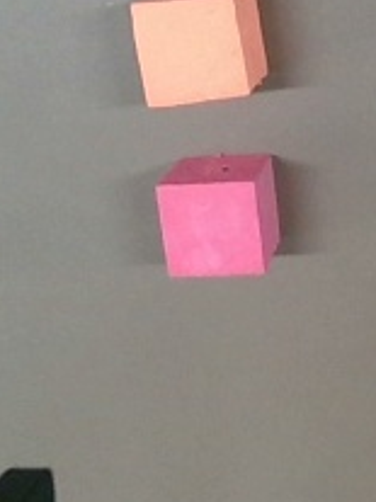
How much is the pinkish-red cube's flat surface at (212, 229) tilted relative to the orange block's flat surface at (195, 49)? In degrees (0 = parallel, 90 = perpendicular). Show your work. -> Normal (right, down, forward): x=-0.25, y=0.35, z=-0.90
Other normal: x=-0.22, y=0.38, z=-0.90
Result: 3 degrees
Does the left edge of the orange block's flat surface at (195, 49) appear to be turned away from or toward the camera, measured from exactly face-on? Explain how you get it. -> Normal (right, down, forward): x=-0.22, y=0.38, z=-0.90
Result: away
